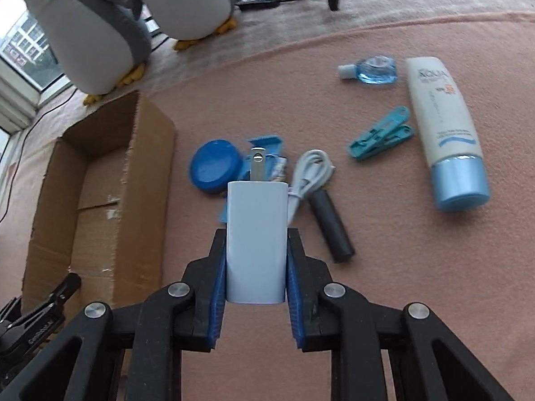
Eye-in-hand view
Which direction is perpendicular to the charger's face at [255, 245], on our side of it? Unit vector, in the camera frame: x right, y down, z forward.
x=0.05, y=-0.15, z=-0.99
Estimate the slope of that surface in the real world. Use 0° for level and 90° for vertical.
25 deg
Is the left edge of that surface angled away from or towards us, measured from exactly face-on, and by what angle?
0 deg
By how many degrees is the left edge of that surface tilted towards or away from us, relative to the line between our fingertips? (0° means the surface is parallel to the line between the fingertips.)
0 deg
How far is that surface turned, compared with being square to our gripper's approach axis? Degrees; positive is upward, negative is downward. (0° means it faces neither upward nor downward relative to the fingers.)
31
